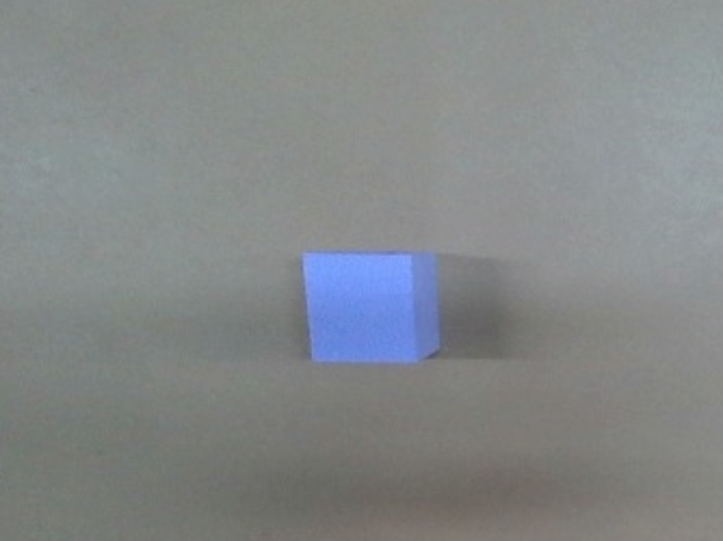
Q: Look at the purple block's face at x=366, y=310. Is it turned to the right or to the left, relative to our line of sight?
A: left
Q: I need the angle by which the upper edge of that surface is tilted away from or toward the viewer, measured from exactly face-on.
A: 6 deg toward
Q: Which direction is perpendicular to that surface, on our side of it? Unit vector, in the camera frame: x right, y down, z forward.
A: x=-0.32, y=0.05, z=-0.94
